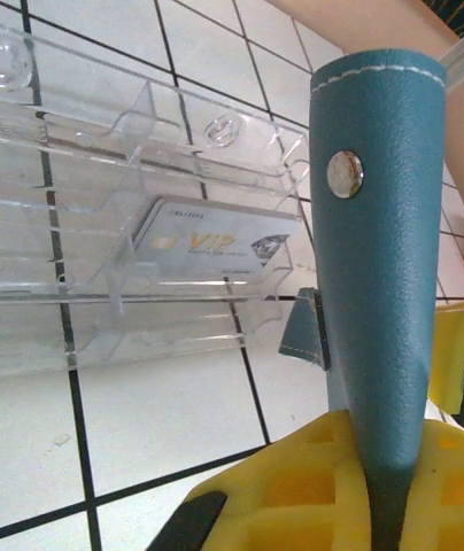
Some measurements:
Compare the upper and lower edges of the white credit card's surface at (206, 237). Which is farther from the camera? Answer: lower
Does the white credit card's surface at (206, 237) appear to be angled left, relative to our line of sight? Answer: no
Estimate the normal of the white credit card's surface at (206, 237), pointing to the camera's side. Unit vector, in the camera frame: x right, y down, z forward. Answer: [0.35, 0.78, -0.52]
